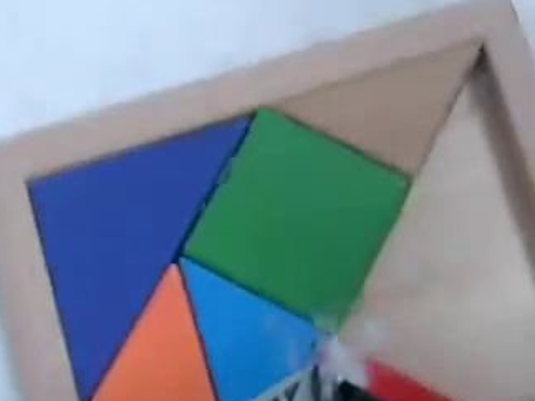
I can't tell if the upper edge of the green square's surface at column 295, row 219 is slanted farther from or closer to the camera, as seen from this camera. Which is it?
farther
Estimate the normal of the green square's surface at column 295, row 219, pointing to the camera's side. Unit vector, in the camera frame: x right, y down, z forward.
x=-0.10, y=-0.24, z=-0.97
